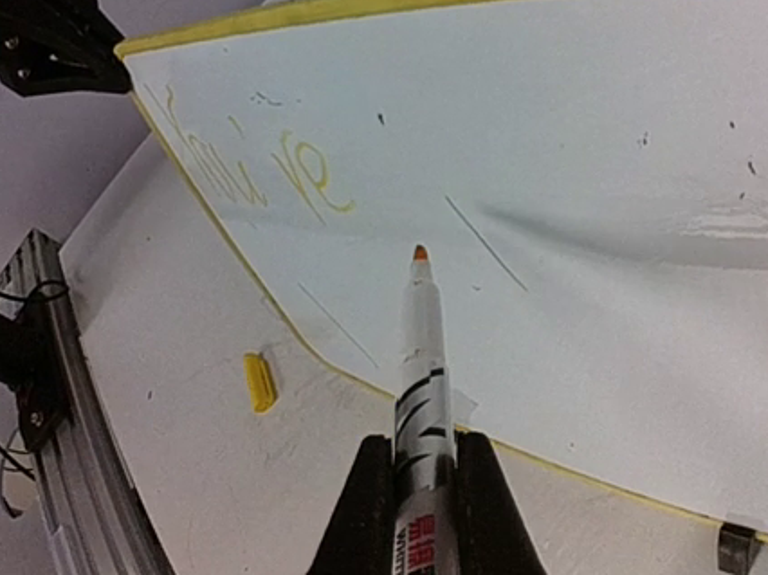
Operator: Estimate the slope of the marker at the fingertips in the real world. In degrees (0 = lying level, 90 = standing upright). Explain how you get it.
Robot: Ends: upper x=424, y=246; lower x=422, y=574
Axis, lower to upper (right, down, forward): (0.06, -0.59, 0.81)
Up: (-0.54, -0.40, -0.74)
Result: 23°.
